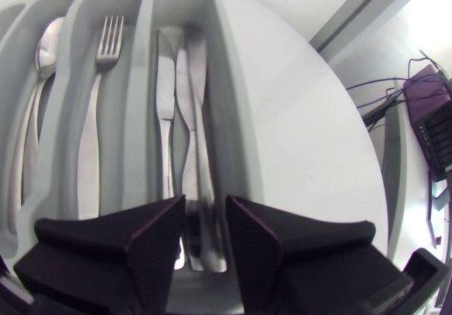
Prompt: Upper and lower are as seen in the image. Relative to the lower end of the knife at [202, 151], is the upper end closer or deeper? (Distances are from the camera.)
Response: deeper

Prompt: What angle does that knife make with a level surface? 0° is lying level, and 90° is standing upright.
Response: 2 degrees

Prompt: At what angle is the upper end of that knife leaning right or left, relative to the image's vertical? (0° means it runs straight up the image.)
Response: left by 5 degrees

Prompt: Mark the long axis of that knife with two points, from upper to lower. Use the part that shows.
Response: [193, 29] and [213, 272]

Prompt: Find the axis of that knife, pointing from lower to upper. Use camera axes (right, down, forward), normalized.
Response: x=-0.11, y=-0.95, z=0.29

